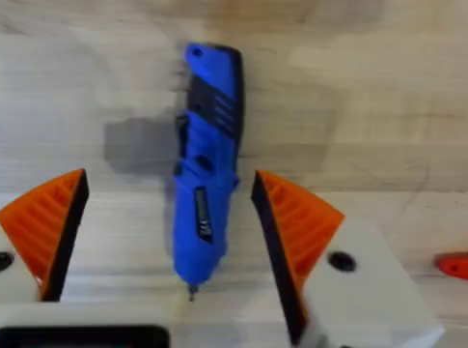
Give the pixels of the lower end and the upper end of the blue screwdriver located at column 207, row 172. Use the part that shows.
column 192, row 300 and column 222, row 45

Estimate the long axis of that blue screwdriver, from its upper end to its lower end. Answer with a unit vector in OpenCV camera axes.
[-0.13, 0.97, 0.21]

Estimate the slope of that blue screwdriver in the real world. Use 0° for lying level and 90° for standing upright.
3°.

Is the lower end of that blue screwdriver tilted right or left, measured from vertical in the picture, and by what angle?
7° left.

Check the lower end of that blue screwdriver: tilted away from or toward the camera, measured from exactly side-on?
Away from the camera.

